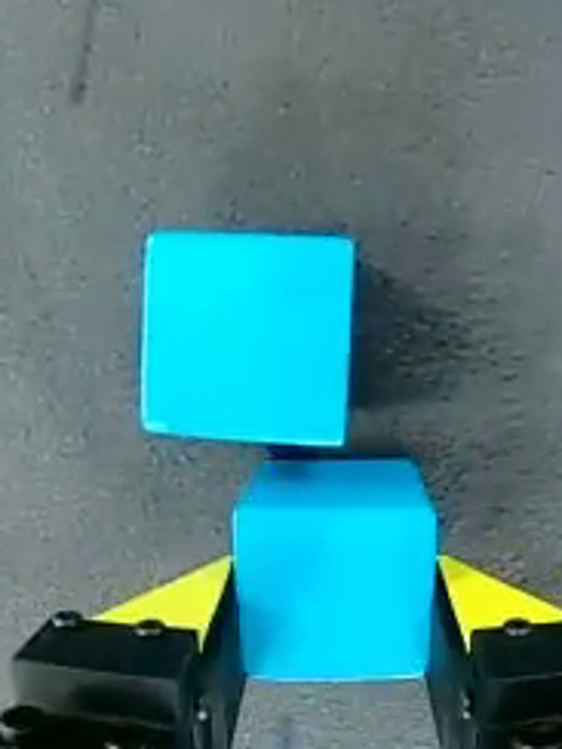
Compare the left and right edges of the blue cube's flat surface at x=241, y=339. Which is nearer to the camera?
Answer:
right
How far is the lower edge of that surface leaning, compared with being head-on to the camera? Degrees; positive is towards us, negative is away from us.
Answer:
-5
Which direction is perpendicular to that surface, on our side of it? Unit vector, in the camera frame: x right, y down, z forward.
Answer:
(-0.13, 0.14, -0.98)
